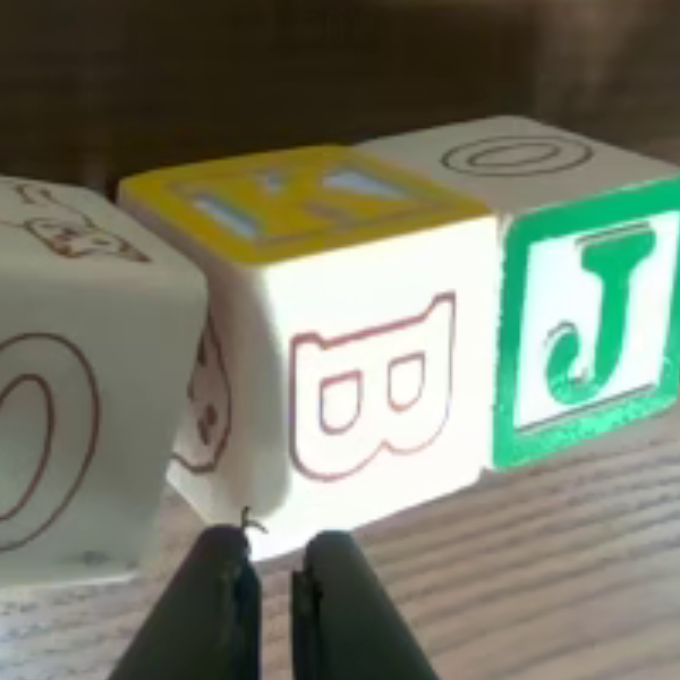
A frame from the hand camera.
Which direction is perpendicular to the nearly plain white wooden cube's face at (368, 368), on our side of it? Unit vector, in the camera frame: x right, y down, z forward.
(0.56, 0.31, -0.77)

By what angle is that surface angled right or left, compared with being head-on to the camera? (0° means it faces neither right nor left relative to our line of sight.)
Right by 38 degrees.

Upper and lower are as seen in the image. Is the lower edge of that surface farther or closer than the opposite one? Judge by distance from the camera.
Farther.

